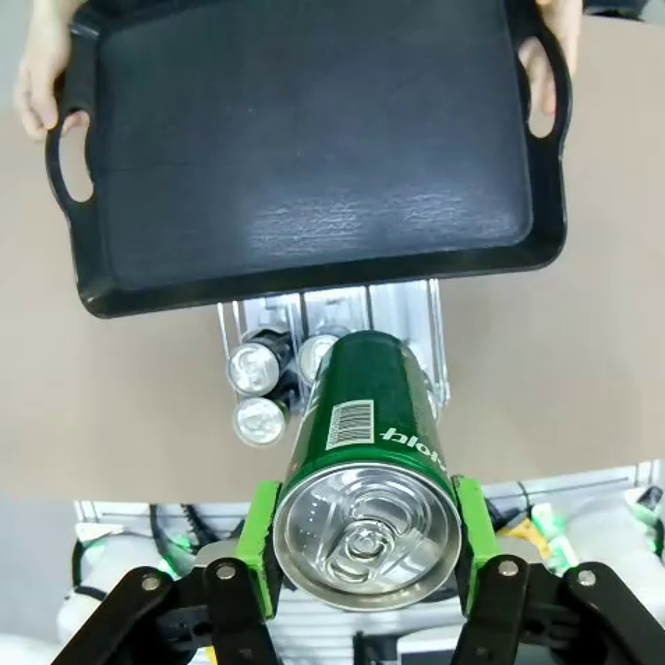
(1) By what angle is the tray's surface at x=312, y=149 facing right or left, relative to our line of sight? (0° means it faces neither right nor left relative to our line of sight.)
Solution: 8 degrees left
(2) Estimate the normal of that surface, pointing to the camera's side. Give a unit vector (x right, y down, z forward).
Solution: (-0.10, 0.19, -0.98)
